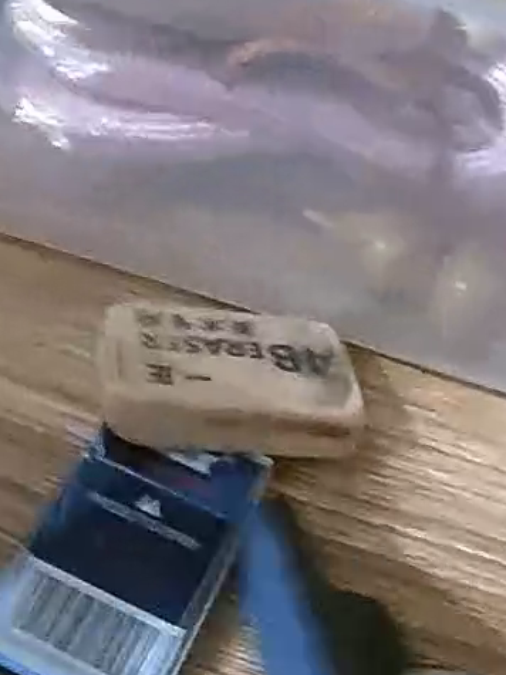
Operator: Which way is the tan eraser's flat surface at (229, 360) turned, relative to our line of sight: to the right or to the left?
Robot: Right
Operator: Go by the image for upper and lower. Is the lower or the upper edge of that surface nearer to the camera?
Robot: Lower
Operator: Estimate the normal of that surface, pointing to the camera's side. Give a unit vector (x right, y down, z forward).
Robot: (0.28, -0.77, -0.58)
